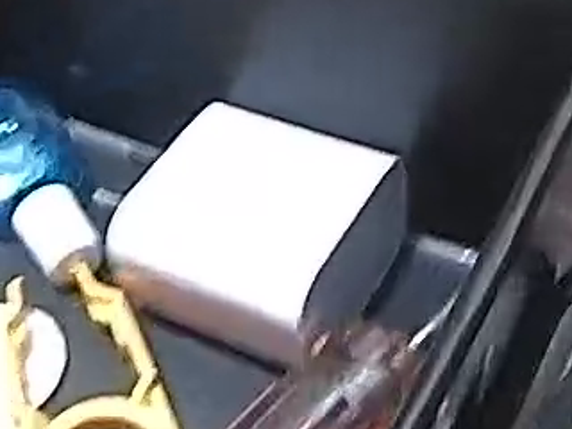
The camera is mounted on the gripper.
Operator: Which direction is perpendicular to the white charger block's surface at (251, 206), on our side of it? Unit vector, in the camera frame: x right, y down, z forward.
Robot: (-0.13, -0.65, -0.75)
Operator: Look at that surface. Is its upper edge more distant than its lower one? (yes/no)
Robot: Yes.
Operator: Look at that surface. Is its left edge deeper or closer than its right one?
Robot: Deeper.
